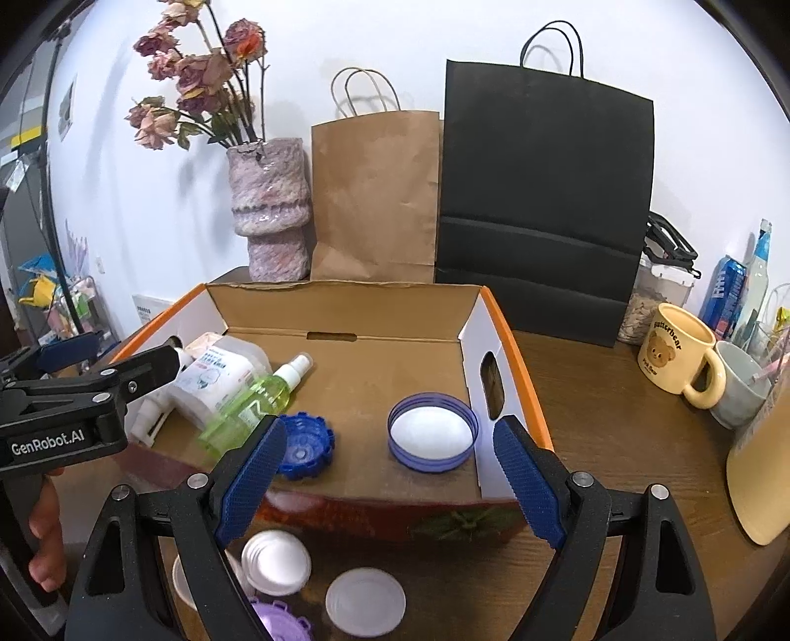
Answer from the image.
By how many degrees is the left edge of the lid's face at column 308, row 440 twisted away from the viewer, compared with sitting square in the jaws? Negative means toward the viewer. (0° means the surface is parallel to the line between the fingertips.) 4
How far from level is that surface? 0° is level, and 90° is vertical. 9 deg
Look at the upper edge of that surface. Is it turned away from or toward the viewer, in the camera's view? Away from the viewer
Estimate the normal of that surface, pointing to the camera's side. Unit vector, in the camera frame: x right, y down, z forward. x=-0.05, y=-0.78, z=-0.62
